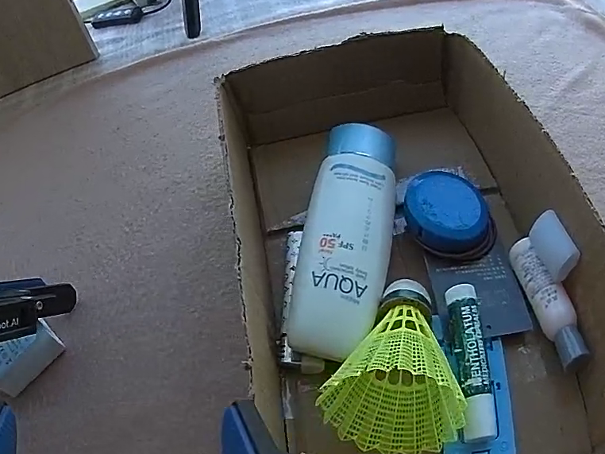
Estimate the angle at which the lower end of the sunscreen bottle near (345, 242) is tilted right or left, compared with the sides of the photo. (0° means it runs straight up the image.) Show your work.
Ends: lower (317, 360); upper (363, 123)
Result: 11° left
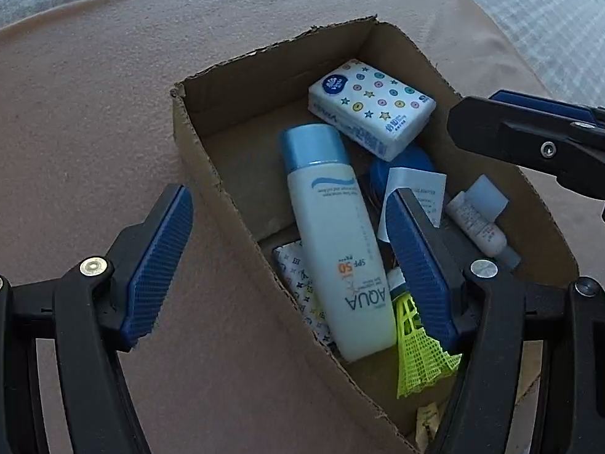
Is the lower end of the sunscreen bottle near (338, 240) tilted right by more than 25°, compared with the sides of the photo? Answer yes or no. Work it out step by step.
Ends: lower (373, 356); upper (304, 124)
Result: no
